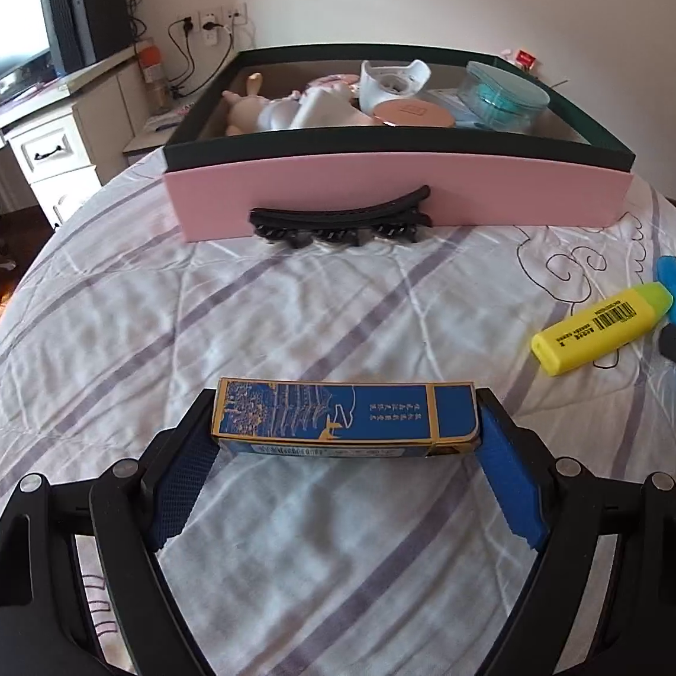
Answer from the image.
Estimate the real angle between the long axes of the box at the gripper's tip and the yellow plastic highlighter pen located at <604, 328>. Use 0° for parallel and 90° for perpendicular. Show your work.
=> Ends: left <212, 414>; right <479, 417>
Axis, right to left (right, down, forward): x=-1.00, y=-0.02, z=-0.02
Other ends: right <669, 291>; left <536, 361>
Other axis, left to right: x=0.96, y=-0.28, z=0.06
Result: 17 degrees
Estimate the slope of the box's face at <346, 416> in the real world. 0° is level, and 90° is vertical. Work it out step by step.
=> Normal (right, down, forward): x=0.02, y=-0.53, z=-0.85
Up: x=0.00, y=-0.57, z=-0.82
Result: 3 degrees
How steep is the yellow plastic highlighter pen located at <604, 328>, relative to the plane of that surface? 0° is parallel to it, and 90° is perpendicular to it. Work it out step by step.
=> Ends: left <536, 361>; right <669, 291>
Axis, right to left (right, down, forward): x=-0.96, y=0.28, z=-0.06
Other normal: x=0.02, y=-0.53, z=-0.85
Result: 7 degrees
